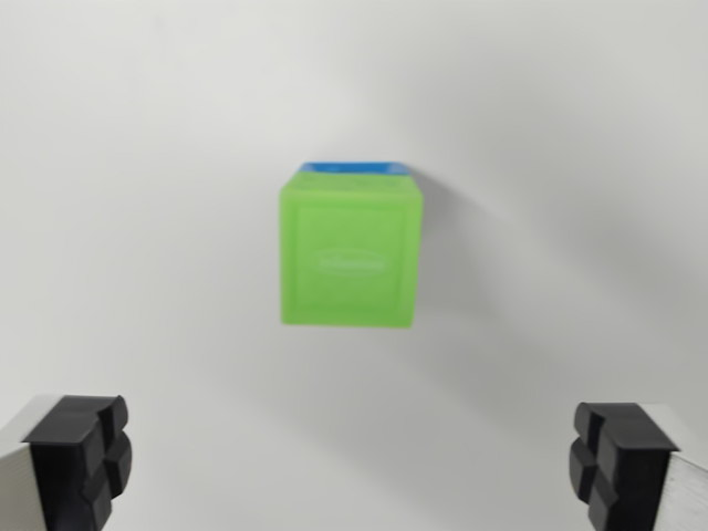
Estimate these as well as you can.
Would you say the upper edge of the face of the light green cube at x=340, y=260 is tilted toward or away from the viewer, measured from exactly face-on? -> toward
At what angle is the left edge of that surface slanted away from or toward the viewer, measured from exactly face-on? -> 0°
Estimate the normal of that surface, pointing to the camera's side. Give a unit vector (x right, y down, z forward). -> [0.02, 0.28, -0.96]
